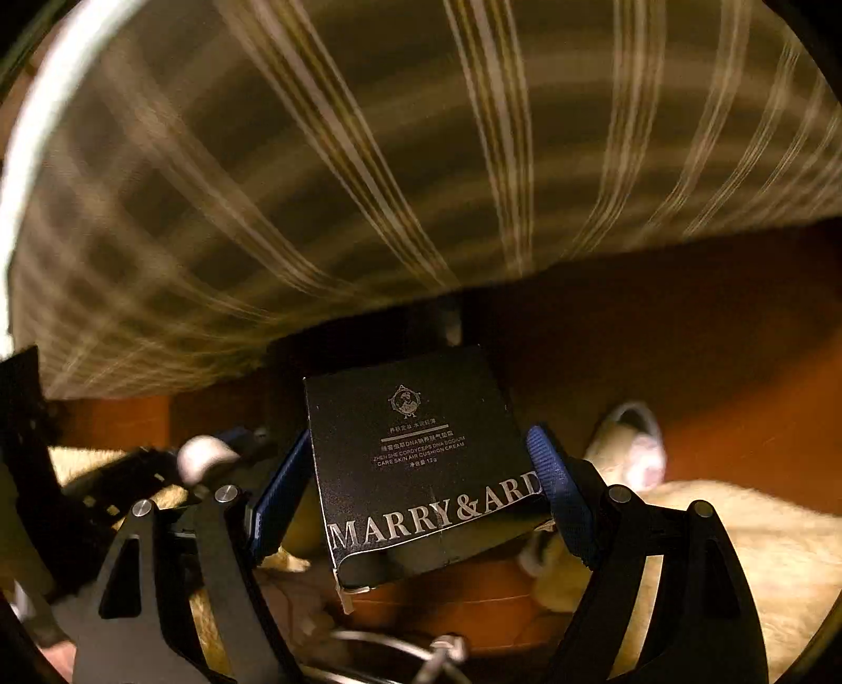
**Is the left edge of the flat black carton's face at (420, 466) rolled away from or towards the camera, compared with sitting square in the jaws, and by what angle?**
towards the camera by 4°

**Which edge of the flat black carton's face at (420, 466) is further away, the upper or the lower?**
the upper edge

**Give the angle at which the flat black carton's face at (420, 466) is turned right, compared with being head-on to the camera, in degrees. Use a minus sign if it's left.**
5

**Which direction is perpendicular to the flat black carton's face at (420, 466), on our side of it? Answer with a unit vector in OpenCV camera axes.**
x=0.08, y=-0.64, z=-0.76

